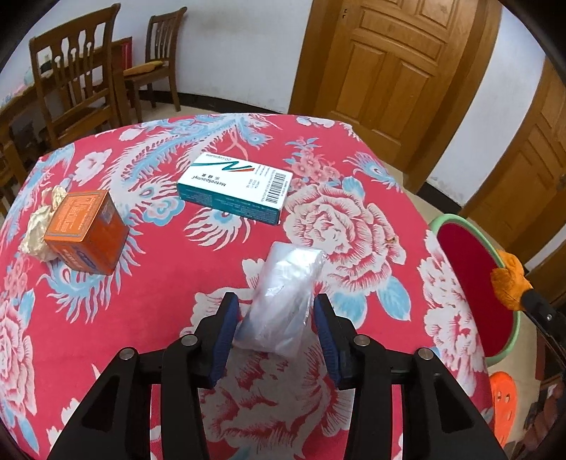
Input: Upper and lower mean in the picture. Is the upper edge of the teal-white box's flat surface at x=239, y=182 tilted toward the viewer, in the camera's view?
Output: No
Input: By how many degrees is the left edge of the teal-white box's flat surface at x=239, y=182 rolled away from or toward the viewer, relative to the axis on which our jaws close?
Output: Toward the viewer by 9 degrees
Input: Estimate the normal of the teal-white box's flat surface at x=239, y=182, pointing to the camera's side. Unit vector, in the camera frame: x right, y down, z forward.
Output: x=0.18, y=-0.59, z=-0.78
